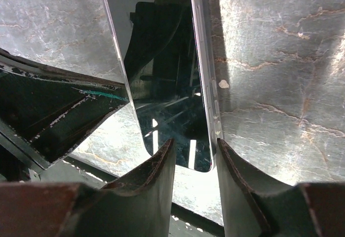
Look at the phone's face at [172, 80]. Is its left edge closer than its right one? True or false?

False.

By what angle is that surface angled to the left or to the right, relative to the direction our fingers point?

26° to the left.

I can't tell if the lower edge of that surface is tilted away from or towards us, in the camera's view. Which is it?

Away from us.

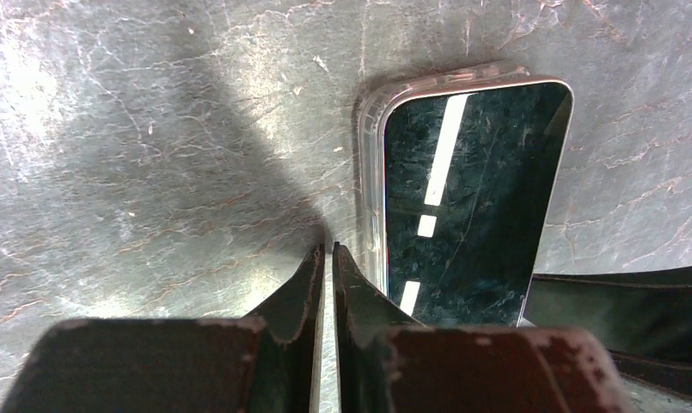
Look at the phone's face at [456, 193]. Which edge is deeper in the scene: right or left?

The right edge.

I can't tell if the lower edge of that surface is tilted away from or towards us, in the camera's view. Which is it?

Away from us.

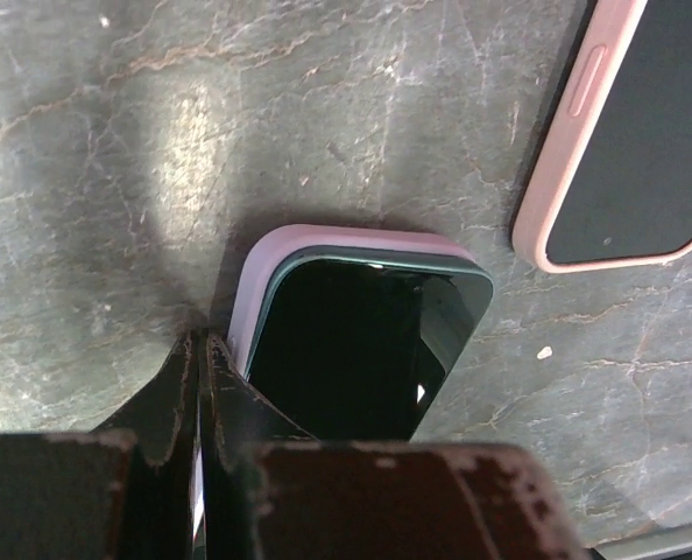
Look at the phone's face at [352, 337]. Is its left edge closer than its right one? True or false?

True.

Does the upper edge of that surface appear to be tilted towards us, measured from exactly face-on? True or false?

True.

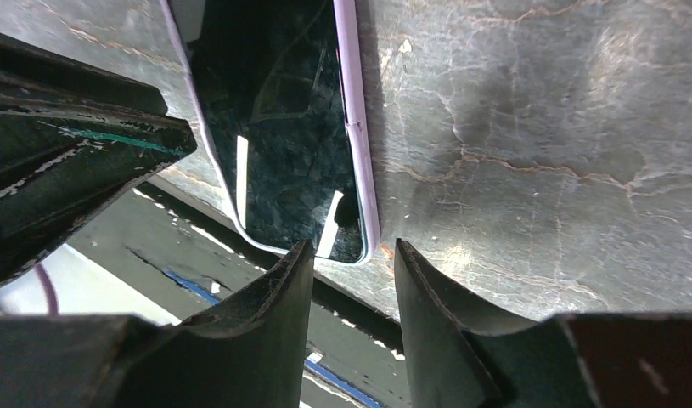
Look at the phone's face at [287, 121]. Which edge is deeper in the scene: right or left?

The left edge.

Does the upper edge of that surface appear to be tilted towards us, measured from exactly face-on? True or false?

True.

